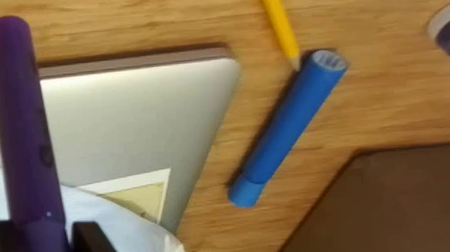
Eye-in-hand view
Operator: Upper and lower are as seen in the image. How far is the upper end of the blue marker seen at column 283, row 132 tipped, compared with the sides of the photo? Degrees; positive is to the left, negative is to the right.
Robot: -33
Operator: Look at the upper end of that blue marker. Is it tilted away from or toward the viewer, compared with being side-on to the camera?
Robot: Toward
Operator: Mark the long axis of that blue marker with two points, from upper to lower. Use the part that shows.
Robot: column 334, row 51 and column 236, row 205
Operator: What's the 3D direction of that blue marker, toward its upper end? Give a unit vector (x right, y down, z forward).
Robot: [0.32, -0.71, -0.62]
